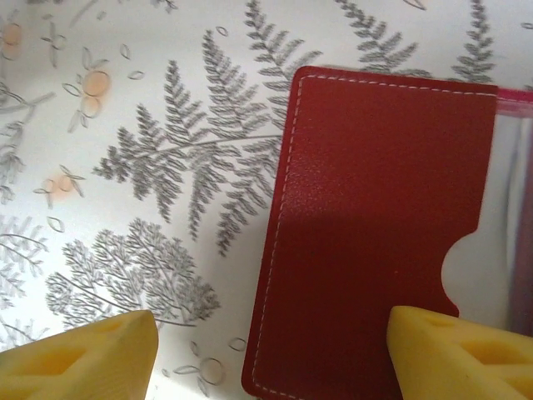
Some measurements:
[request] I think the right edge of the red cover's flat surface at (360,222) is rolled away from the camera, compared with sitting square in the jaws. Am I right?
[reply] No
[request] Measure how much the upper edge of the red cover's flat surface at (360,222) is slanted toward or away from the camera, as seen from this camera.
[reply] 0 degrees
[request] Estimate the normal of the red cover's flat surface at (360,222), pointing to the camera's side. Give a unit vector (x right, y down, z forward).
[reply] [-0.27, -0.06, -0.96]
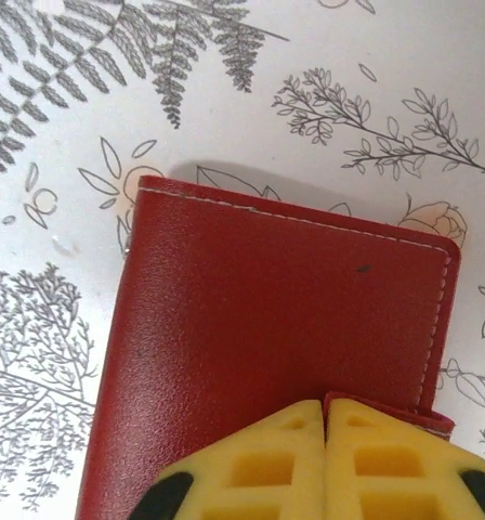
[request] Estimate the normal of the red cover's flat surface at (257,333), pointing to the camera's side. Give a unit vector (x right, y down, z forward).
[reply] [-0.13, 0.03, -0.99]
